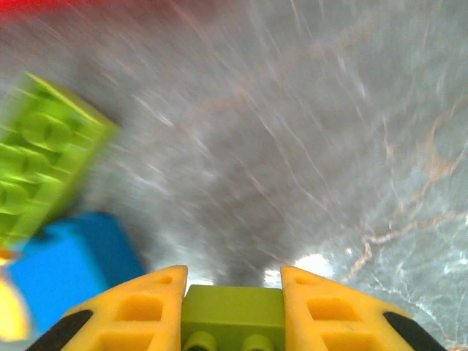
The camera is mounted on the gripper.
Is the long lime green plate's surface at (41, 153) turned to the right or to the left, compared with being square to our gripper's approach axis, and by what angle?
3° left
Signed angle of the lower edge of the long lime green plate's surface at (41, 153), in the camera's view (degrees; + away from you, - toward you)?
0
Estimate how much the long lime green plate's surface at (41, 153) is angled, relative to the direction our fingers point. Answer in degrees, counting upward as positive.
23
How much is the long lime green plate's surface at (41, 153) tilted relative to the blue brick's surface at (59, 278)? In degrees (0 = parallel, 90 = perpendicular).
0°
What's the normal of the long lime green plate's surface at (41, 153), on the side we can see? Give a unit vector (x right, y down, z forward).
[-0.06, 0.07, -1.00]
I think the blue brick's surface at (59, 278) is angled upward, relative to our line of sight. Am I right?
no
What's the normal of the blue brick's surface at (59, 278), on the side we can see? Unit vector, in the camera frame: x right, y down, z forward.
[-0.05, 0.07, -1.00]
